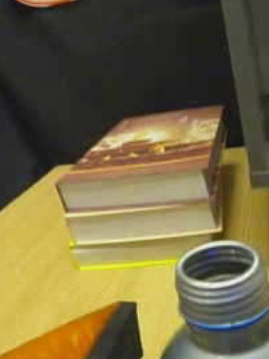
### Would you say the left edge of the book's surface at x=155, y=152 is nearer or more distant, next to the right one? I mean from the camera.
More distant.

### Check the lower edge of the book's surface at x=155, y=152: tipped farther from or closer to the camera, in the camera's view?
Closer to the camera.

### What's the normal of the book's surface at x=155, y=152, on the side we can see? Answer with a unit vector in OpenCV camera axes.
(-0.27, -0.88, -0.39)

